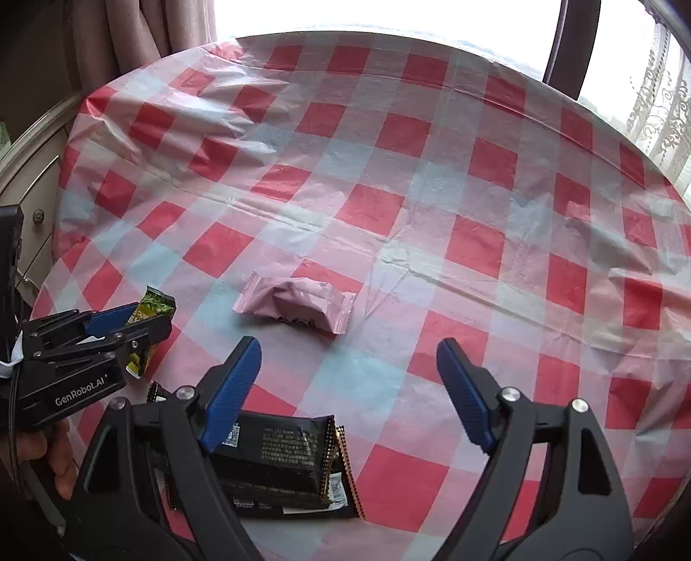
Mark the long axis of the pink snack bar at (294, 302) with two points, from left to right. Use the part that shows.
(235, 290) and (353, 313)
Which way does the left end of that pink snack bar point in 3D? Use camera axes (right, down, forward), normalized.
[-0.98, -0.15, 0.15]
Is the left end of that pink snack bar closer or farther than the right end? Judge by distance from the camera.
farther
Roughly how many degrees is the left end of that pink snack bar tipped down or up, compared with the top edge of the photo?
up by 11 degrees
